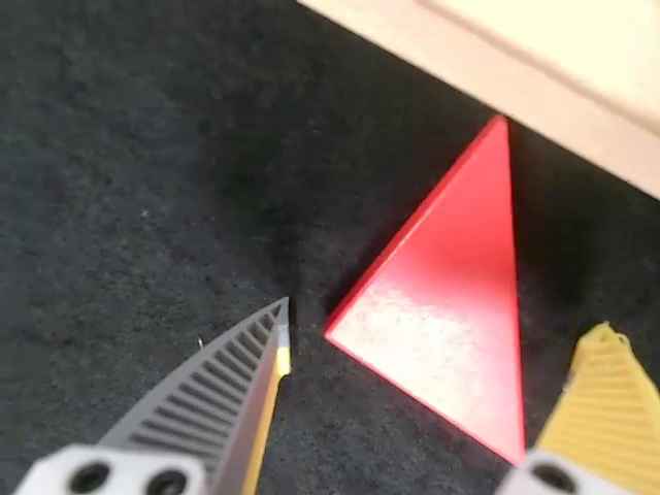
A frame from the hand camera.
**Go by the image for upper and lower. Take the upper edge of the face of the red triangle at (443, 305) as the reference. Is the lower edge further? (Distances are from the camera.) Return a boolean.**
True

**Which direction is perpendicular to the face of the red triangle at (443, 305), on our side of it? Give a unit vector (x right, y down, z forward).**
[-0.07, 0.34, -0.94]

